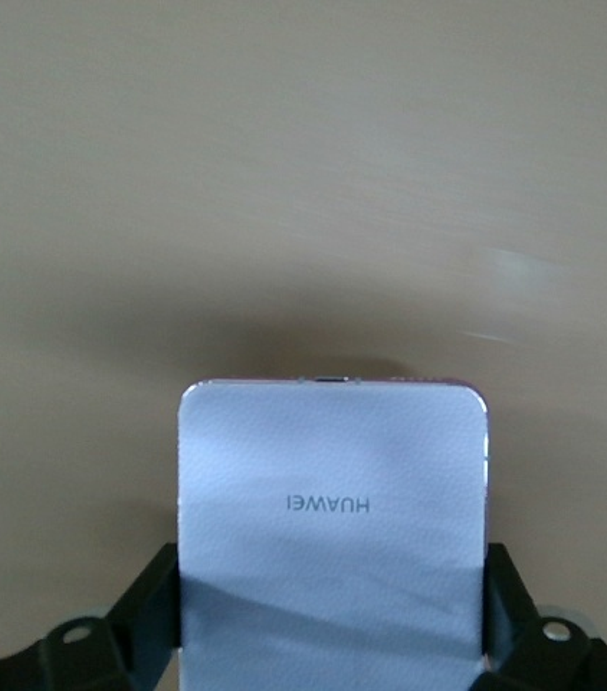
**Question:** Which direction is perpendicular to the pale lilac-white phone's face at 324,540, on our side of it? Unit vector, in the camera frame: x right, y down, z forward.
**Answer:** (-0.14, -0.03, -0.99)

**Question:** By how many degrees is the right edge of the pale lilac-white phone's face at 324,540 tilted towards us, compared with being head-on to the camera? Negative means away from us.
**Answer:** 6

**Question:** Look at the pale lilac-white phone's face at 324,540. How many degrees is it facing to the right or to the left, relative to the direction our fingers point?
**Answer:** Left by 1°

